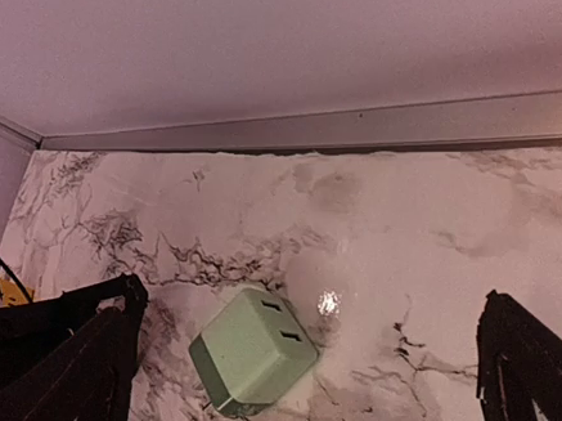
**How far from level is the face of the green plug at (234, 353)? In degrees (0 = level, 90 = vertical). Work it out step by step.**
Normal (right, down, forward): x=-0.61, y=-0.33, z=-0.72
Up: x=-0.65, y=-0.30, z=-0.69
Result: 3°

